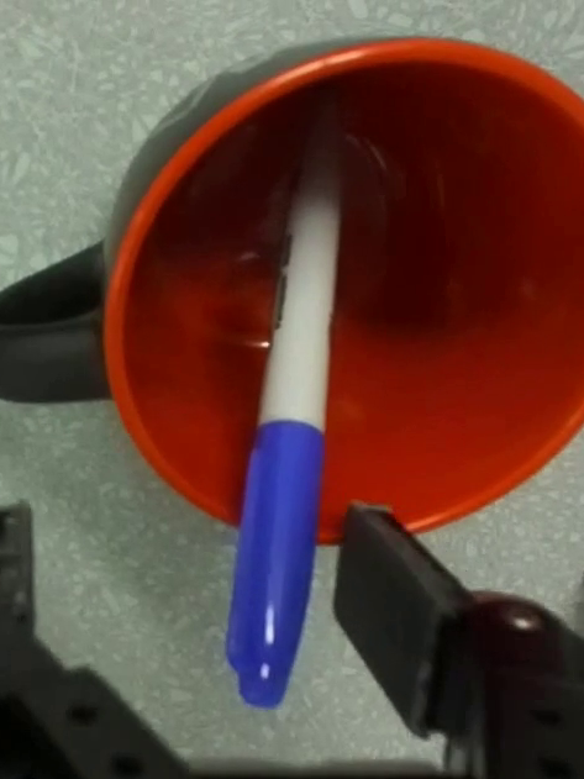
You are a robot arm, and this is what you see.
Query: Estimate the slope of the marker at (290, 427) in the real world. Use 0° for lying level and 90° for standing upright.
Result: 49 deg.
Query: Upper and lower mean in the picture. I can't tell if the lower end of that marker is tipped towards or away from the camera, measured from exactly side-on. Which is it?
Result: Towards the camera.
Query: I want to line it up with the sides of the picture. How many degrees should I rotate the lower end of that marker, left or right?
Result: Turn it 8 deg right.
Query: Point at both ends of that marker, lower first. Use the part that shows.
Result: (252, 706) and (329, 137)
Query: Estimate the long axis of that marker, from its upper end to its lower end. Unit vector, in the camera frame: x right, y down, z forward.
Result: [-0.10, 0.86, -0.50]
